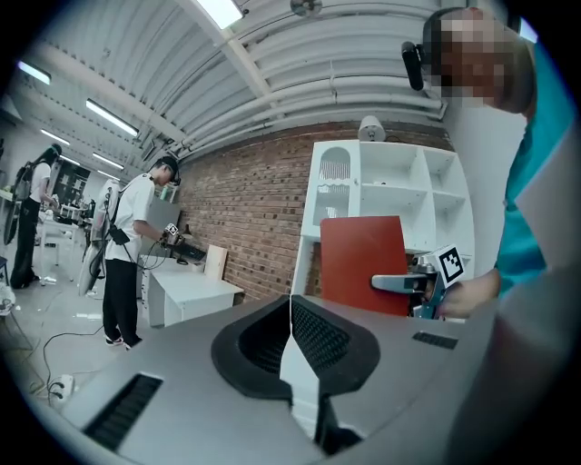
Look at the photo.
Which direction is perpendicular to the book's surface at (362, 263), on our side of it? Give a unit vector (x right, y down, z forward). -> [-0.20, -0.24, -0.95]
